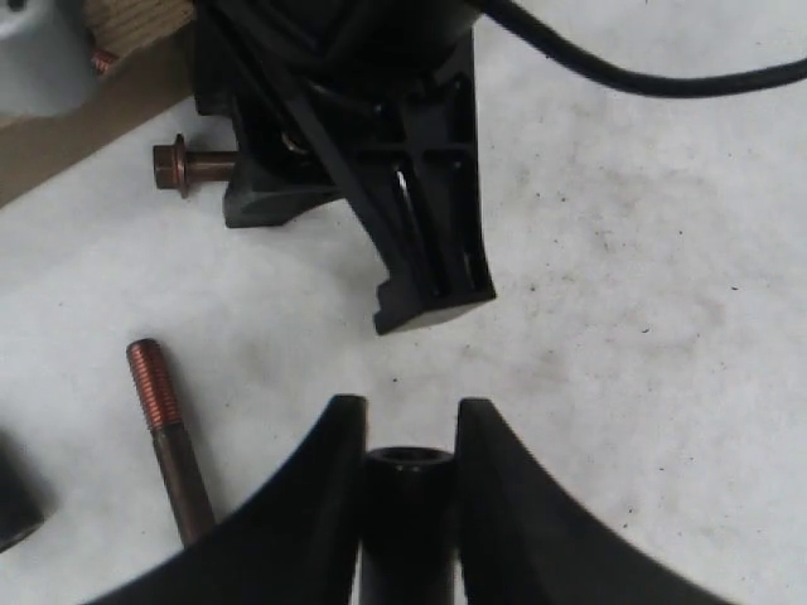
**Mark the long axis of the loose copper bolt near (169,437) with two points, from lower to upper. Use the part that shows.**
(198,540) and (141,339)

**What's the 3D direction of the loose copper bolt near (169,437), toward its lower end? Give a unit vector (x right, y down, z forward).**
(0.37, 0.91, -0.20)

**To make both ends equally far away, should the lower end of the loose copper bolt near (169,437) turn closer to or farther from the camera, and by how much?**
Turn it 7° farther from the camera

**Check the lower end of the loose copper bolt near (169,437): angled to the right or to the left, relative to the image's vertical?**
Right

